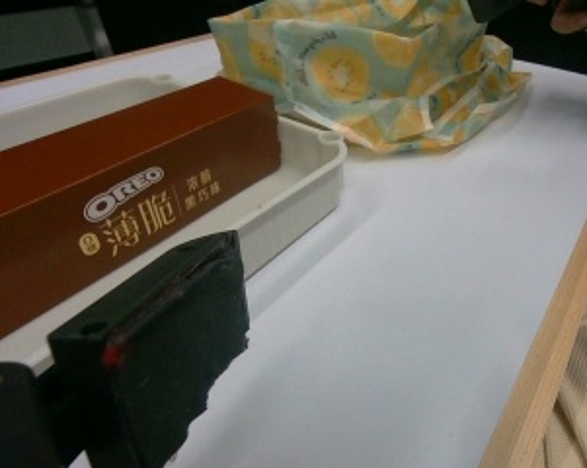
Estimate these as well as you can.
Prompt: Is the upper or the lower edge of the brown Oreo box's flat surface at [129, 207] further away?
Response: the lower edge

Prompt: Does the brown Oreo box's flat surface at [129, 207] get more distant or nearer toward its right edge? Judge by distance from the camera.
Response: more distant

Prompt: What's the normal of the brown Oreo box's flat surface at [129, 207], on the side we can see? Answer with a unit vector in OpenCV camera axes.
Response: x=0.74, y=0.36, z=-0.56

